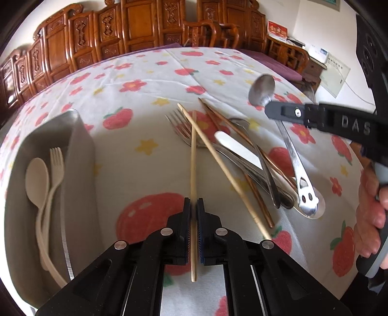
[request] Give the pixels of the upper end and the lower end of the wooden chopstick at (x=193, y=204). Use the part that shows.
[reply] (x=193, y=125) and (x=194, y=281)
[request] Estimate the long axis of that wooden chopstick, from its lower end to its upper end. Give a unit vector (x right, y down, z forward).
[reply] [-0.01, -0.82, 0.58]
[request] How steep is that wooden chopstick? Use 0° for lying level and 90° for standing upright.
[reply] 1°
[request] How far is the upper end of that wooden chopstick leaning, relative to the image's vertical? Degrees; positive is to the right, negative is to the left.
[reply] 0
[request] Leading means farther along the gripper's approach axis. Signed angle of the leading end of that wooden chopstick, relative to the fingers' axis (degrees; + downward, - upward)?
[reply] -42
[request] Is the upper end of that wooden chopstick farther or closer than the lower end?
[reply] Farther
